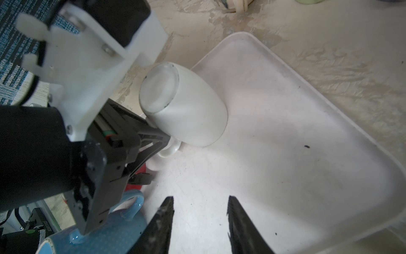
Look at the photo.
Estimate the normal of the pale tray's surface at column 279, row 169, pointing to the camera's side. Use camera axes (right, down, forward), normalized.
[-0.44, -0.27, -0.86]
